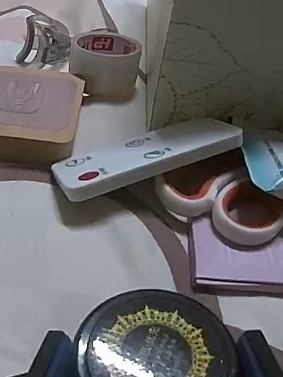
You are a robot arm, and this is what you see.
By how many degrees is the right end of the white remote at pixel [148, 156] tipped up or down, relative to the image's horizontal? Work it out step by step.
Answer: Ends: right [240, 125]; left [56, 189]
Result: 19 degrees up
